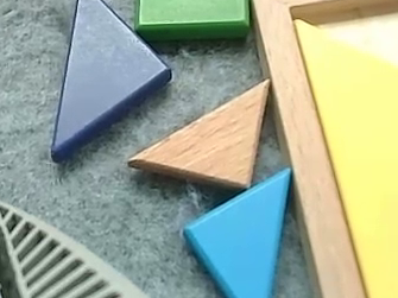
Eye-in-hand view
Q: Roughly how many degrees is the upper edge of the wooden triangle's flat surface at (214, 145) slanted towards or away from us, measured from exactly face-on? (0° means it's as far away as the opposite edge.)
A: 20 degrees away from us
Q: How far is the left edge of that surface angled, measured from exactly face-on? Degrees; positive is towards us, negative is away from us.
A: 4
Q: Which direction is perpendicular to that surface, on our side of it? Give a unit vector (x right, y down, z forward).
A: (0.05, -0.33, -0.94)
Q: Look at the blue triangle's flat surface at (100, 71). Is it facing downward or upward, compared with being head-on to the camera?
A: Upward
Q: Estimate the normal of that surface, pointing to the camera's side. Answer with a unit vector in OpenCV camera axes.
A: (0.05, -0.33, -0.94)
